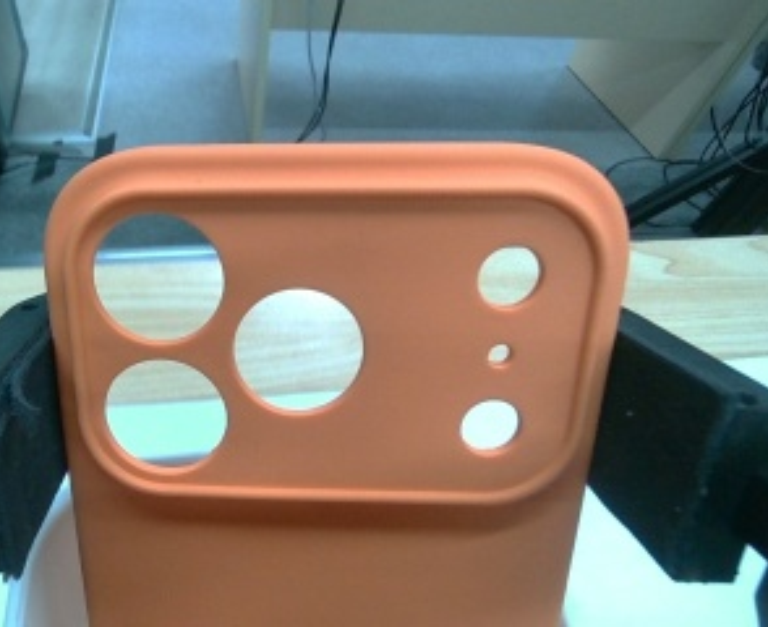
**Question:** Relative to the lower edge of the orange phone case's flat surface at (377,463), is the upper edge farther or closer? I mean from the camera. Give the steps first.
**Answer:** Normal (right, down, forward): x=0.18, y=0.24, z=-0.95
Result: closer

